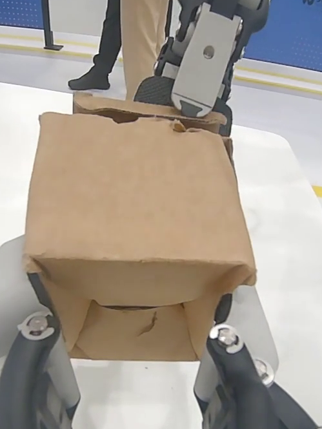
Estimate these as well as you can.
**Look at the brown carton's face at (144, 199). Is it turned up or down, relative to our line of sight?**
Up

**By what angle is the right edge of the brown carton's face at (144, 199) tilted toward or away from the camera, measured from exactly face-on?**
Away by 7 deg

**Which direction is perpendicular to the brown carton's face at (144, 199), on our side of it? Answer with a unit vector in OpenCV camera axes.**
(0.13, -0.61, -0.78)

